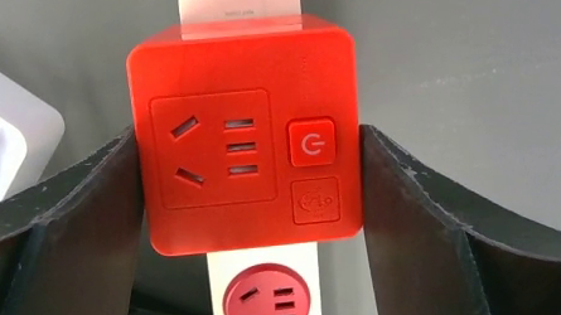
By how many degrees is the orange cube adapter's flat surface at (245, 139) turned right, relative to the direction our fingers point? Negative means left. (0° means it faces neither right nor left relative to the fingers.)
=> 1
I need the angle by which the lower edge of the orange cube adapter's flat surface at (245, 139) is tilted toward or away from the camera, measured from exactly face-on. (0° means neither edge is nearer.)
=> 15 degrees away
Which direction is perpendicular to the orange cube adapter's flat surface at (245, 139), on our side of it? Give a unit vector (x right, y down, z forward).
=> [0.05, 0.29, -0.96]
